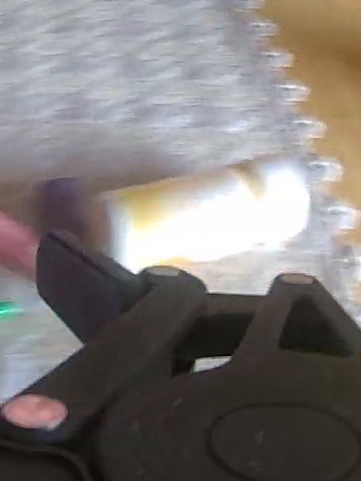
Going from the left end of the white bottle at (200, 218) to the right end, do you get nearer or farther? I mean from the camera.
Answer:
farther
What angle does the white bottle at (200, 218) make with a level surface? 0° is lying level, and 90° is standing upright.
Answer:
3°
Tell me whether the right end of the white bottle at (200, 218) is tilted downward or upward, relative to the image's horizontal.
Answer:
up
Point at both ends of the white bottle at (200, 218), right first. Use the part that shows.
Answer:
(310, 193) and (88, 238)
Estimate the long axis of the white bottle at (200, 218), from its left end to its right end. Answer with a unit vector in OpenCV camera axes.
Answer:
[0.91, -0.15, 0.38]
